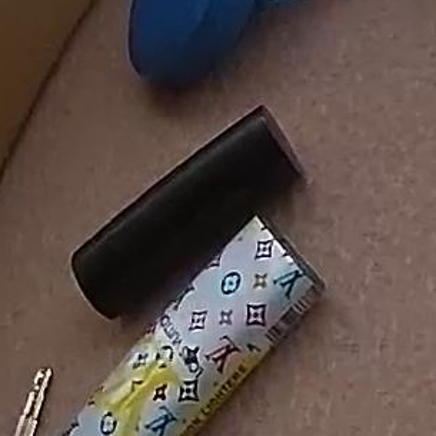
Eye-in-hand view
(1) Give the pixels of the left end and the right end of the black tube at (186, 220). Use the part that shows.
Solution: (91, 306) and (287, 138)
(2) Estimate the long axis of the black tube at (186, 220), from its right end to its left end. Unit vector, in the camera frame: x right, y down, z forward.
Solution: (-0.78, 0.59, 0.22)
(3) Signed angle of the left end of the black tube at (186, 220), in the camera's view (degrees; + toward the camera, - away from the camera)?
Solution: -15
